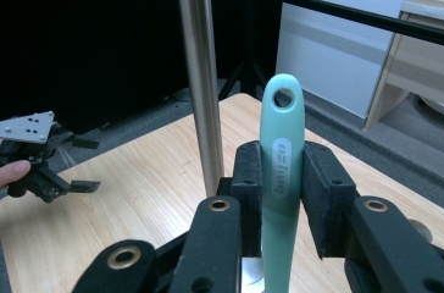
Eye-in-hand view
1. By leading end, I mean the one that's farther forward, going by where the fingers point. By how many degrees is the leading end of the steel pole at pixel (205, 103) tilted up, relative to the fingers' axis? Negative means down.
-64
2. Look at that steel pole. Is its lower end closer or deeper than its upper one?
Deeper.
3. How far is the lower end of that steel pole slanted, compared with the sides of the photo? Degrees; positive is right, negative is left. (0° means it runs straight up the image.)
6
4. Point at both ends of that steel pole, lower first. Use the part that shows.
(215, 195) and (193, 0)
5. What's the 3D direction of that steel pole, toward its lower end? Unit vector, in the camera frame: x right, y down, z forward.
[0.05, 0.72, 0.69]
